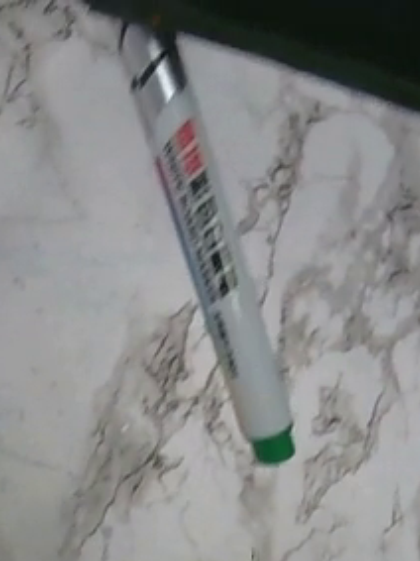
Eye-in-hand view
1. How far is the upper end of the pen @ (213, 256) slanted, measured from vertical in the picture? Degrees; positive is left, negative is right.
18
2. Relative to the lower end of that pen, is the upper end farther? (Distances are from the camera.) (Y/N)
N
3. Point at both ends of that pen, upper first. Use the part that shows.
(136, 20) and (281, 462)
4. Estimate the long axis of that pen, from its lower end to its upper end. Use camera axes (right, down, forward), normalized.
(-0.32, -0.92, -0.25)
